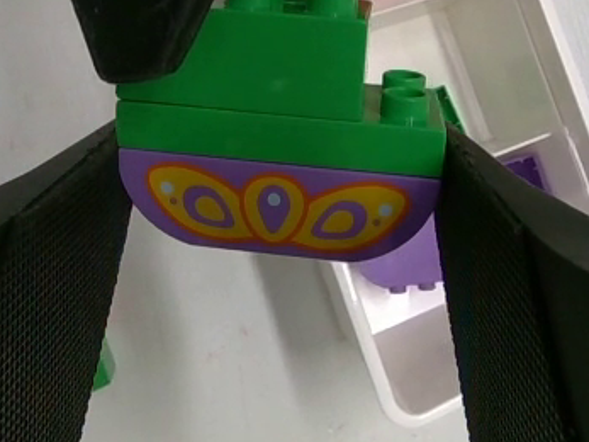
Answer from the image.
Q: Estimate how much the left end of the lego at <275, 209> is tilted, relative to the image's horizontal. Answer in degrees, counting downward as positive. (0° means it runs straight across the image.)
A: -8
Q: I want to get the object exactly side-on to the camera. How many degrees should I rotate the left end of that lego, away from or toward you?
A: Turn it toward me by 6°
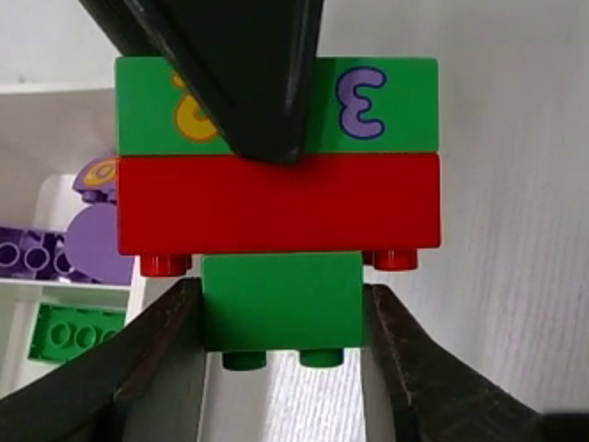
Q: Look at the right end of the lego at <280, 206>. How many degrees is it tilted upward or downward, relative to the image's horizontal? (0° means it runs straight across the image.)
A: Upward by 1°
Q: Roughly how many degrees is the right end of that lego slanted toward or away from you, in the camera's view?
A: Away from me by 4°
